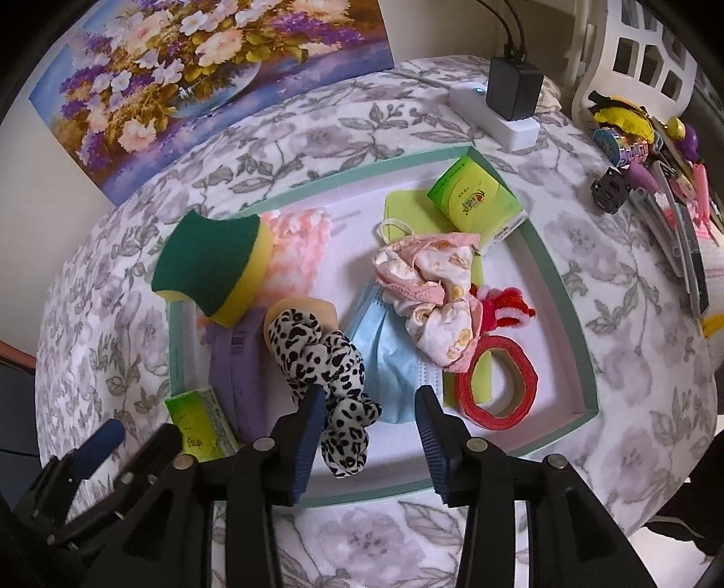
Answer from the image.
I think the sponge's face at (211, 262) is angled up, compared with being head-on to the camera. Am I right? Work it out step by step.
Normal (right, down, forward): [-0.16, -0.32, -0.93]
Result: Yes.
